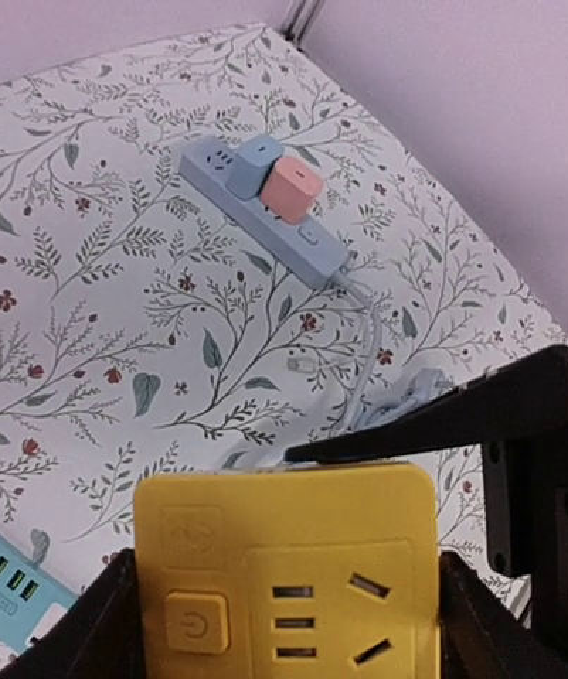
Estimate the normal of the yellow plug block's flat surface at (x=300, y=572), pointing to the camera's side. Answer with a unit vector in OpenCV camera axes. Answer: [-0.12, -0.25, -0.96]
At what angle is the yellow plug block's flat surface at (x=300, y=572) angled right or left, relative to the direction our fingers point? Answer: Left by 8°.
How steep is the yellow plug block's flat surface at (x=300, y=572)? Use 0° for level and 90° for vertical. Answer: 31°.
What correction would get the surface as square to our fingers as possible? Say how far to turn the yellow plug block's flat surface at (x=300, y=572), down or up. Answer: Turn it down by 40°.
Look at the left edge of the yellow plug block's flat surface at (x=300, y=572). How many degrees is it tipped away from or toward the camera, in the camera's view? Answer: Away by 5°.
